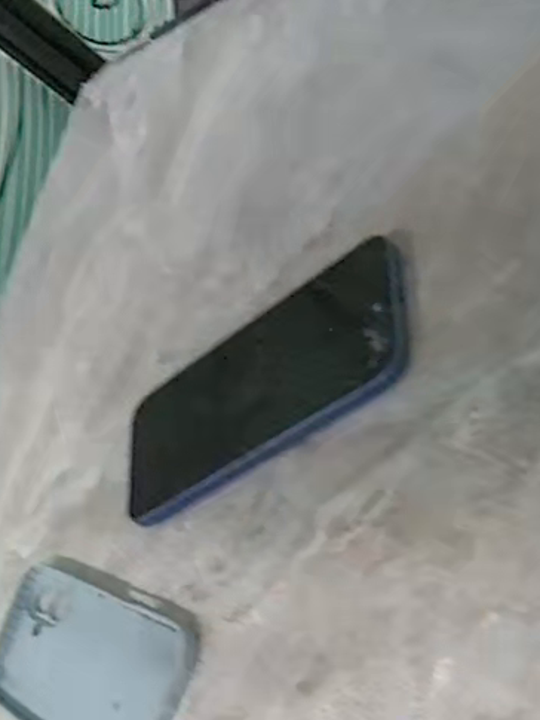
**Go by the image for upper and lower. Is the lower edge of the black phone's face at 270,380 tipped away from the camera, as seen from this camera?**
no

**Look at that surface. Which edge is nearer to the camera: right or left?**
right

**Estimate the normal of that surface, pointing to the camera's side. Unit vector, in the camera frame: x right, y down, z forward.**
[-0.67, -0.49, -0.56]

